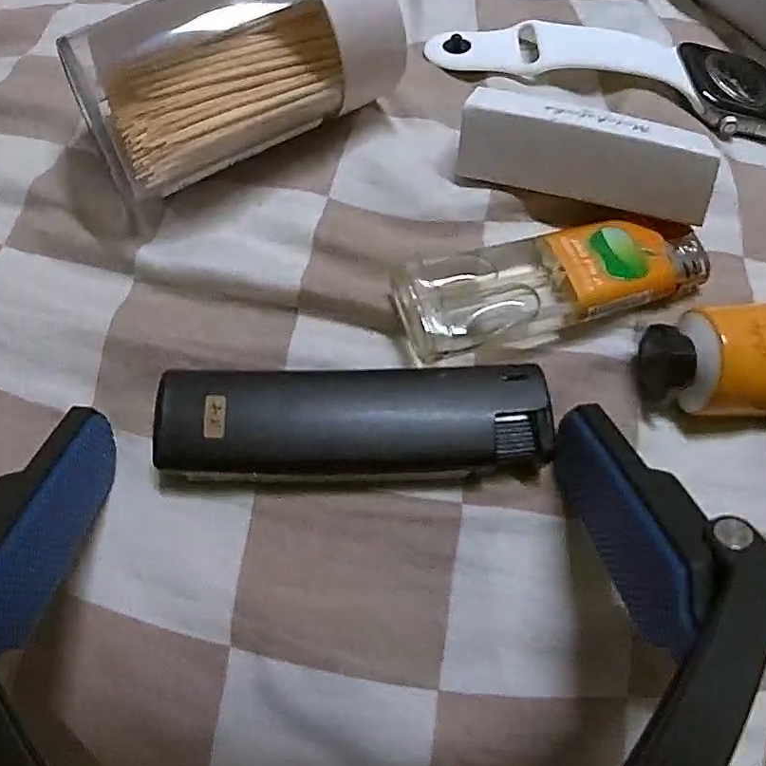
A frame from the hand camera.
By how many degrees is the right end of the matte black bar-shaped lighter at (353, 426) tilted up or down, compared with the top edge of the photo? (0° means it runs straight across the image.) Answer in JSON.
{"direction": "up", "degrees": 2}
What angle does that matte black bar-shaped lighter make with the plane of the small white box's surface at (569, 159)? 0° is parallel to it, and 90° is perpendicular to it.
24 degrees
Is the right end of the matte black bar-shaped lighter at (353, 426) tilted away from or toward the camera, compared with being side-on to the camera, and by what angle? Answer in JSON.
{"direction": "away", "degrees": 3}
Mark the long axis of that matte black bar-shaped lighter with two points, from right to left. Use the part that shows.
(552, 412) and (153, 427)
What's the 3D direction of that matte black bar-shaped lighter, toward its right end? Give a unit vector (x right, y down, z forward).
x=0.99, y=-0.04, z=0.10
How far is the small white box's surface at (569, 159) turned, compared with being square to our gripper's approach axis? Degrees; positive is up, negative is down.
-11
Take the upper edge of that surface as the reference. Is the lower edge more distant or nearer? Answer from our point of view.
More distant
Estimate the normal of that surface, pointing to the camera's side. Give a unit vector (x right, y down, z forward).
x=-0.31, y=0.59, z=-0.75
